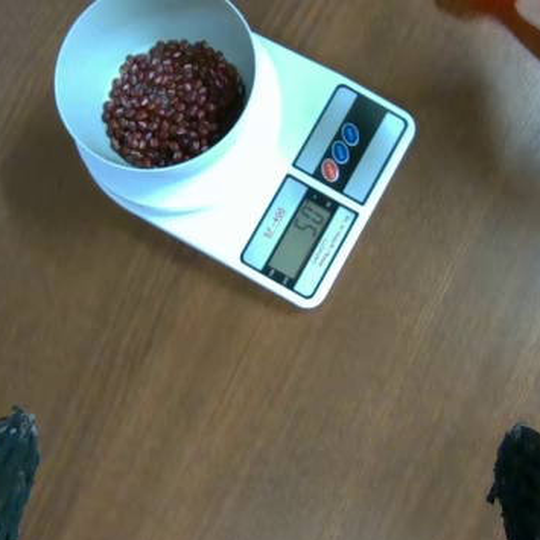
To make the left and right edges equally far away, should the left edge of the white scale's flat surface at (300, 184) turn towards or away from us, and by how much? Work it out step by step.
Normal (right, down, forward): (0.02, -0.09, -1.00)
Result: Turn it 4° away from us.

